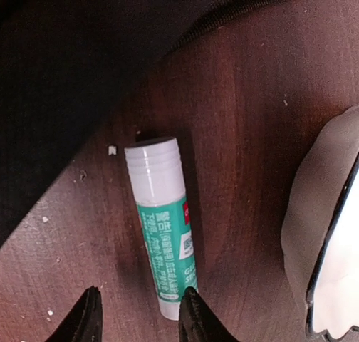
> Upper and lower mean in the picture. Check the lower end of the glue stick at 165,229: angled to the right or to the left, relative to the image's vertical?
right
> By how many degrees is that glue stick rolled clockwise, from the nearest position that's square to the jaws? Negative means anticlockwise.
-9
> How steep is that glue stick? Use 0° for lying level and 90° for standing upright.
2 degrees
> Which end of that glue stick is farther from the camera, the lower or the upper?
lower
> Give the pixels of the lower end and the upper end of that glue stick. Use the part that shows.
178,320 and 151,139
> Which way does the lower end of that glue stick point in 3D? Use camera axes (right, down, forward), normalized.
[0.14, 0.95, 0.27]
